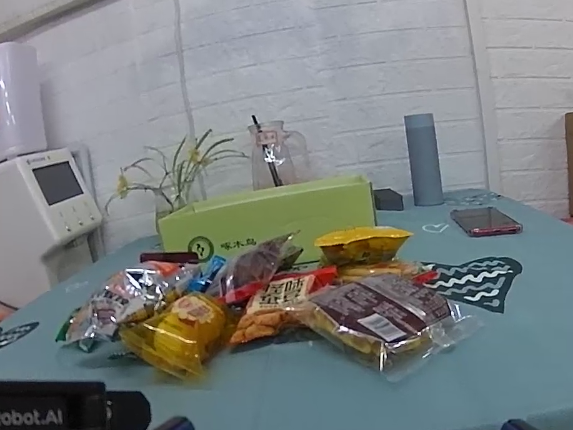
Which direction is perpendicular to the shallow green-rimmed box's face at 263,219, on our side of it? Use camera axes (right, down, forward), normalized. x=-0.10, y=0.13, z=-0.99
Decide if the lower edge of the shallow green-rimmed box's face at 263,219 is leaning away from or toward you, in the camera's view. away
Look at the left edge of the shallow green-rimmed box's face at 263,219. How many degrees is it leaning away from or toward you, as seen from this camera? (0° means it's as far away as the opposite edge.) 8° away
